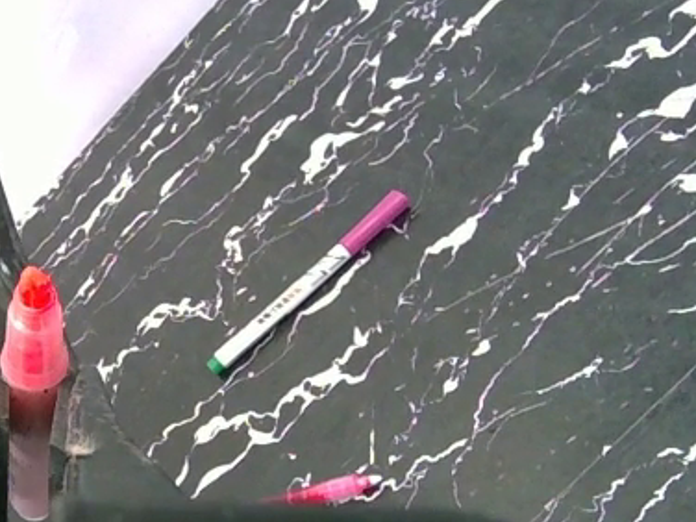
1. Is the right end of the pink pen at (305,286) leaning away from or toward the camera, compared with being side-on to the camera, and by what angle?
0 degrees
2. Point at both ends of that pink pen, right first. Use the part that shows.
(405,196) and (211,371)
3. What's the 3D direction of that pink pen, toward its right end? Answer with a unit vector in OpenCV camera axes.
(0.73, -0.68, 0.06)
